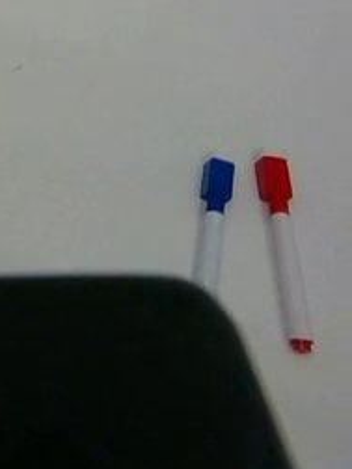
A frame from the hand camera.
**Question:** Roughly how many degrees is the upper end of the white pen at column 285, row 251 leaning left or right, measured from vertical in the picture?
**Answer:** 9 degrees left.

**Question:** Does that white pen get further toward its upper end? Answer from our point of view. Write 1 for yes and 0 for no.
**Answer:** 1

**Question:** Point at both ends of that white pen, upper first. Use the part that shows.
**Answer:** column 270, row 156 and column 301, row 353

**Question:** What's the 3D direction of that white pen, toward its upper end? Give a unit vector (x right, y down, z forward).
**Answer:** [-0.01, -0.94, 0.34]

